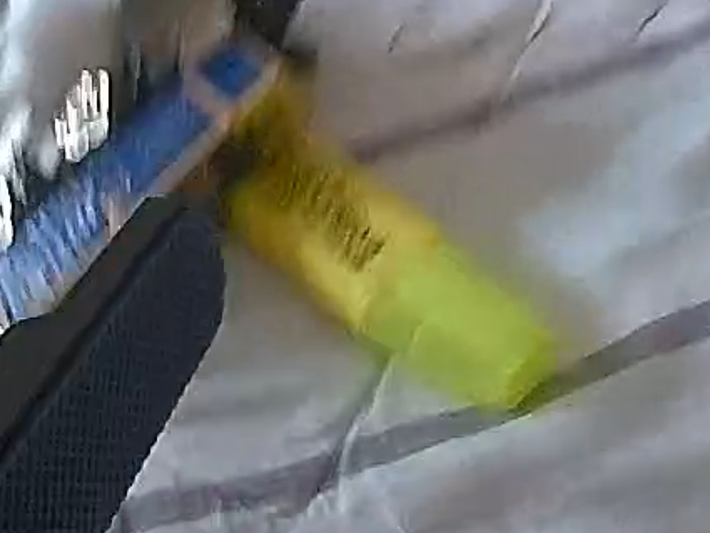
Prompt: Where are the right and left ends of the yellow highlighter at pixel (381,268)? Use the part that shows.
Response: (538,392) and (232,135)

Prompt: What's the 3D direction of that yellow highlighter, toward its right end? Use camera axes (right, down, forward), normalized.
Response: (0.67, 0.58, -0.46)

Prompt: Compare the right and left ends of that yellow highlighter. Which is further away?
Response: Left

